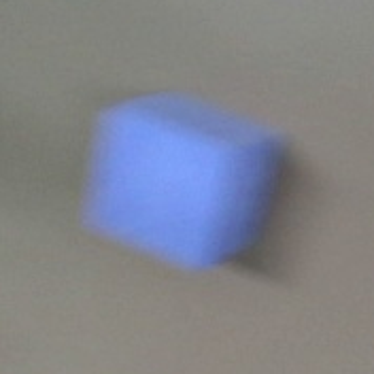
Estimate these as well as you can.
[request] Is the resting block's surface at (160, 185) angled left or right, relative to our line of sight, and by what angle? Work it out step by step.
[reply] Normal (right, down, forward): (-0.43, 0.23, -0.87)
Result: Left by 28°
